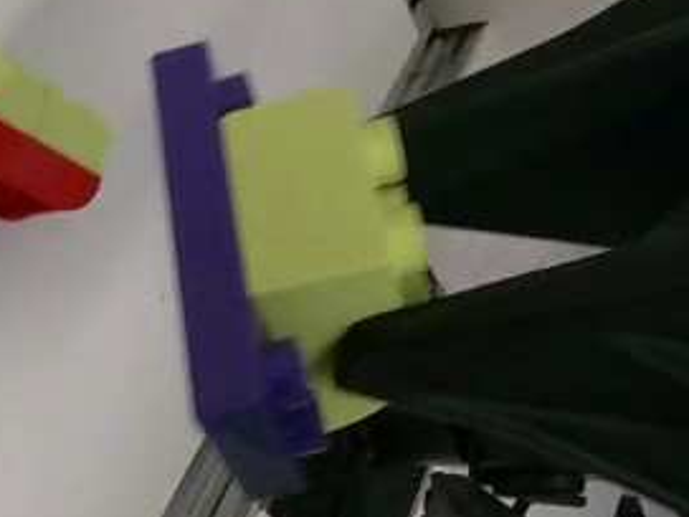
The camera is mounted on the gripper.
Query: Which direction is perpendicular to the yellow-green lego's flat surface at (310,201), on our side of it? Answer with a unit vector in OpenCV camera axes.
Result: [-0.06, -0.49, -0.87]
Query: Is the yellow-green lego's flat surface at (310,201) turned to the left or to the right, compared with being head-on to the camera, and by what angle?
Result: 7° to the left
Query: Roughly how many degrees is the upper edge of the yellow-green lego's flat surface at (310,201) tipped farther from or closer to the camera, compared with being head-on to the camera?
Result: 33° farther from the camera
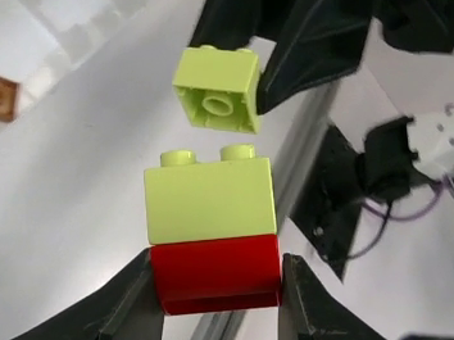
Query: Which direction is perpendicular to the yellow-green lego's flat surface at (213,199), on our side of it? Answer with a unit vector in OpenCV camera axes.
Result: [-0.08, -0.09, -0.99]
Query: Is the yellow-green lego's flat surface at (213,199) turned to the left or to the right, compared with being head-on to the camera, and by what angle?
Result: 6° to the left
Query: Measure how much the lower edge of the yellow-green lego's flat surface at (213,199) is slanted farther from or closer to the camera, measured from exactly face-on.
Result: 2° closer to the camera
